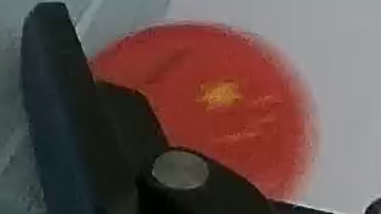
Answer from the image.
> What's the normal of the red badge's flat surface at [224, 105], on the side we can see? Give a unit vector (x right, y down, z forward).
[0.21, -0.37, -0.91]
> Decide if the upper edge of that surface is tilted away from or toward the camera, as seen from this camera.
away
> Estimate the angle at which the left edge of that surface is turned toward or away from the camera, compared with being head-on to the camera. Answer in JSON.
{"direction": "toward", "degrees": 15}
